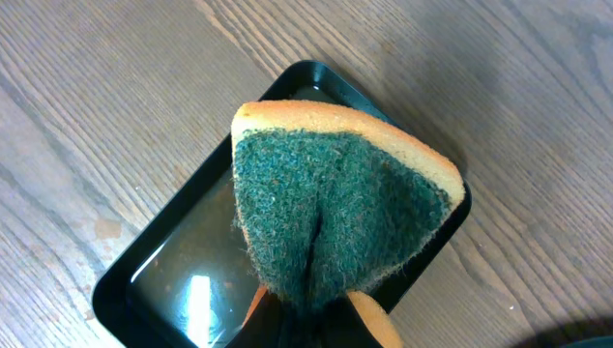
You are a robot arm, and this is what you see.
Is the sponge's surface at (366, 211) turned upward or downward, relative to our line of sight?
down

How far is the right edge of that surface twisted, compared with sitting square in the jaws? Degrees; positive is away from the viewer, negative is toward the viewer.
-10

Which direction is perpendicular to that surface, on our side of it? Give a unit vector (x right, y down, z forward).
[-0.18, 0.08, -0.98]

